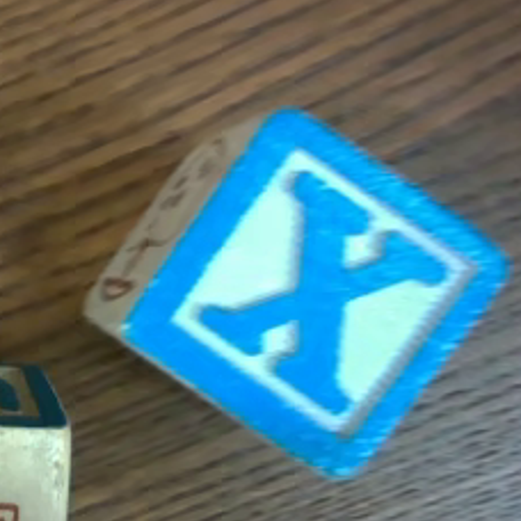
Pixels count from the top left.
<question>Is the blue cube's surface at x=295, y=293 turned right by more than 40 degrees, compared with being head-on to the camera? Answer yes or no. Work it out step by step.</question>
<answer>Normal (right, down, forward): x=0.33, y=0.02, z=-0.94
Result: no</answer>
